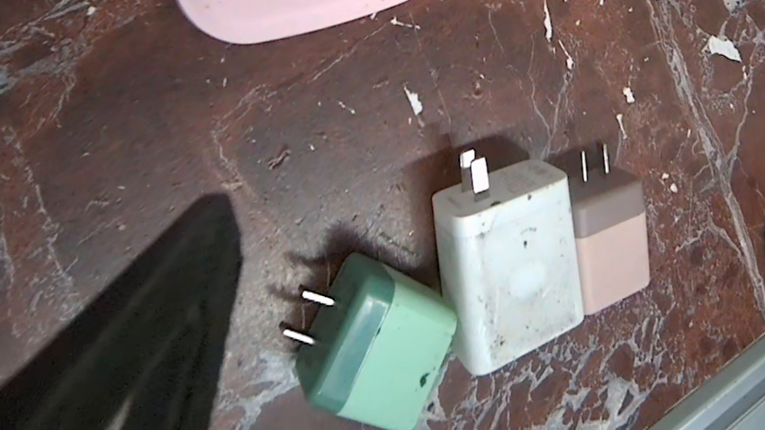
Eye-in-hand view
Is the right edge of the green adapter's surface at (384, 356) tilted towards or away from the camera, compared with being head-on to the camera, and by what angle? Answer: 23 degrees away
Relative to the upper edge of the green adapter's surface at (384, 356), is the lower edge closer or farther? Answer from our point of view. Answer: Farther
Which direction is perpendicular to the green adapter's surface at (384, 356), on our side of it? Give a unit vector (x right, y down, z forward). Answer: [0.34, 0.32, -0.89]
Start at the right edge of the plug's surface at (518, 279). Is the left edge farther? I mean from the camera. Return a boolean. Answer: False
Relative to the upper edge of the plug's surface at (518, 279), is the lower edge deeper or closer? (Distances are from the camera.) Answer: Deeper
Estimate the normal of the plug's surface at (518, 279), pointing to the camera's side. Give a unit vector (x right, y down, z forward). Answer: [0.32, 0.29, -0.90]
